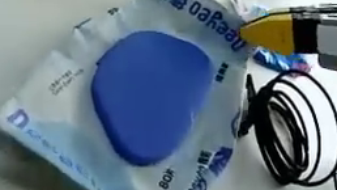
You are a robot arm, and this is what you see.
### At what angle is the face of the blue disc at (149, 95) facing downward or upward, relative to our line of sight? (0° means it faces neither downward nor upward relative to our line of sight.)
28 degrees up

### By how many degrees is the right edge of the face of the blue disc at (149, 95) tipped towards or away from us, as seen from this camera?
27 degrees away

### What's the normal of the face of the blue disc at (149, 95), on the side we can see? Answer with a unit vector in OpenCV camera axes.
x=0.46, y=-0.43, z=-0.78

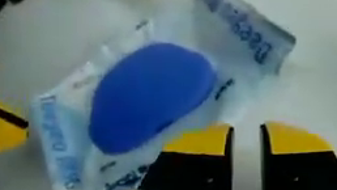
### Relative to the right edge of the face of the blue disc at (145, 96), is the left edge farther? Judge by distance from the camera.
yes

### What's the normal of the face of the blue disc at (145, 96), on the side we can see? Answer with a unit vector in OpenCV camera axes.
x=-0.42, y=-0.34, z=-0.84

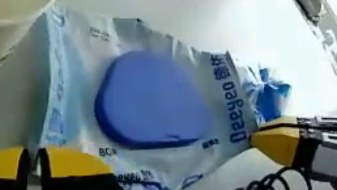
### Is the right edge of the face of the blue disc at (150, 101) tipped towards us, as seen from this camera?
no

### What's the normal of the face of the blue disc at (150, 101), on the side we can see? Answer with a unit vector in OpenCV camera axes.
x=0.70, y=-0.39, z=-0.60

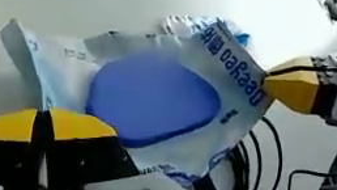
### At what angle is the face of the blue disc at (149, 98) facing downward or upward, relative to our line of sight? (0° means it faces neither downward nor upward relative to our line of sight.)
31 degrees up

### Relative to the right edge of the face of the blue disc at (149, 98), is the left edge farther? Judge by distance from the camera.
no

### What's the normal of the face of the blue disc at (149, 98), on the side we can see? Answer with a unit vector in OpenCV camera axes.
x=0.50, y=-0.47, z=-0.73

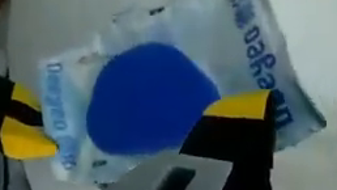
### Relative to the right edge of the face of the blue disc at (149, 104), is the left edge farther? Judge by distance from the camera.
yes

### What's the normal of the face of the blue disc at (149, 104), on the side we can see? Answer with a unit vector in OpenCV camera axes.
x=-0.57, y=-0.16, z=-0.81

